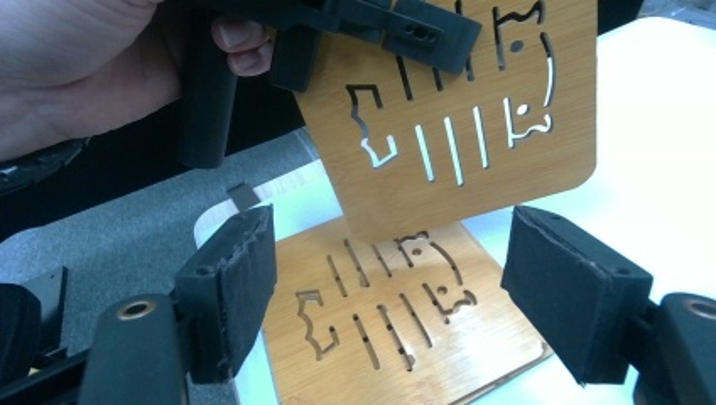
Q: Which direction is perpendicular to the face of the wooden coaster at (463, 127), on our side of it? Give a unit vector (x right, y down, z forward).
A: (0.01, 0.53, -0.85)
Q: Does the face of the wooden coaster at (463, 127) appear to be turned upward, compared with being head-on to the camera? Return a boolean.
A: False
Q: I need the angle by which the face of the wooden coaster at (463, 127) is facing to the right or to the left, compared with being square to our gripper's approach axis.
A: Right by 1°
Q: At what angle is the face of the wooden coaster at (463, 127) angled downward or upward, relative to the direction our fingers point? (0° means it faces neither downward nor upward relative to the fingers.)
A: Down by 14°
